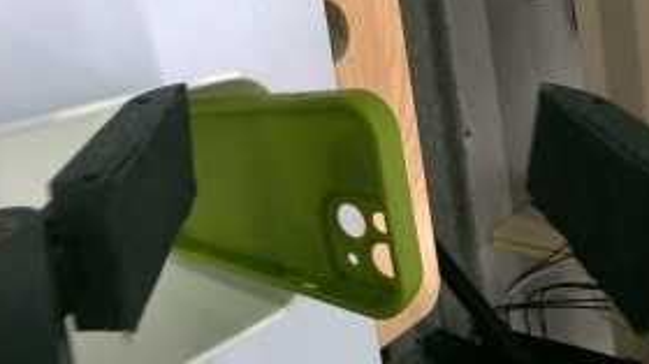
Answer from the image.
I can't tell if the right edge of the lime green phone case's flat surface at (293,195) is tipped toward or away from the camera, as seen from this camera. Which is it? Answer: toward
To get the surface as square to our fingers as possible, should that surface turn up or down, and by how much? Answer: turn it 1 deg down
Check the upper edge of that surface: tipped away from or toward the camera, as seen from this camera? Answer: toward
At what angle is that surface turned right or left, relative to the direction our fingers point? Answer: 39 deg left
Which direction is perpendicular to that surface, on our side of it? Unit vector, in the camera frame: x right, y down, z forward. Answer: (-0.61, 0.36, -0.71)
